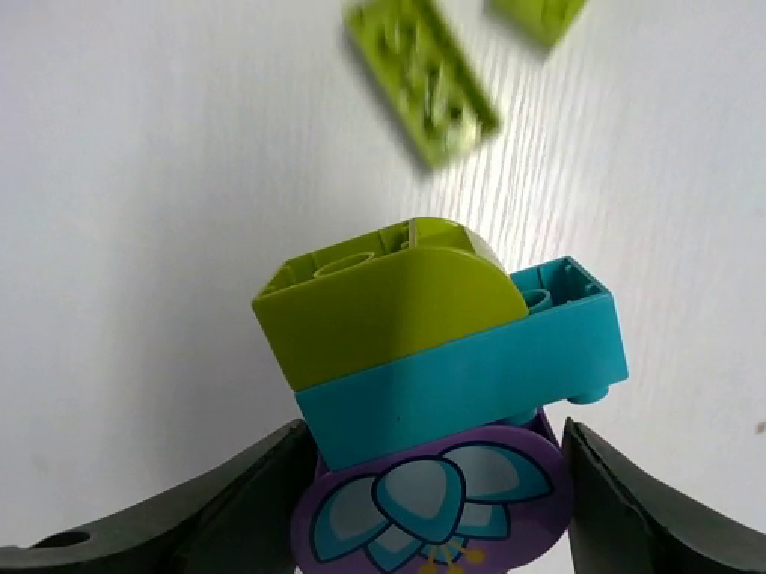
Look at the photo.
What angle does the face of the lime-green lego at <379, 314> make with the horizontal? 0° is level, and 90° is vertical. 11 degrees
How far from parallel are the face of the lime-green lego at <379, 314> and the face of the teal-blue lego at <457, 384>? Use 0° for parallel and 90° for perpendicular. 1 degree
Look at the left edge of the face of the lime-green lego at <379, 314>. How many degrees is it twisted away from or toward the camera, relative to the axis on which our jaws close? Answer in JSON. {"direction": "toward", "degrees": 4}
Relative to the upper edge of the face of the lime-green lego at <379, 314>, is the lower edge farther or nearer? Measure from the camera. farther
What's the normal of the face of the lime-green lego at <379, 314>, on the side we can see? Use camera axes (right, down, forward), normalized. [-0.06, 0.25, -0.97]
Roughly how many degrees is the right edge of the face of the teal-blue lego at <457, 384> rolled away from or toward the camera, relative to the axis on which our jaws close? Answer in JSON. {"direction": "away", "degrees": 5}
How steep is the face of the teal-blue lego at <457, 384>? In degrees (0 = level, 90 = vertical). 10 degrees
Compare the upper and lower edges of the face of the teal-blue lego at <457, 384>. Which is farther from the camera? lower
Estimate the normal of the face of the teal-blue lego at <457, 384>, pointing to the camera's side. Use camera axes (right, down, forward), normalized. [-0.04, 0.24, -0.97]
